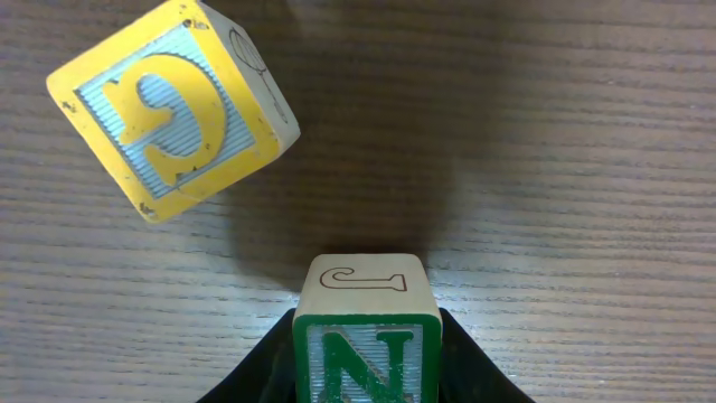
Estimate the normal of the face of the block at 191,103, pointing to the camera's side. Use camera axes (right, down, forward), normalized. [0.04, 0.28, -0.96]
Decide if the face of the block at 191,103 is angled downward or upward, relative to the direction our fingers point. up
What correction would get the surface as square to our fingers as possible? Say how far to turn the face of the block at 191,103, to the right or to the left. turn it 3 degrees left
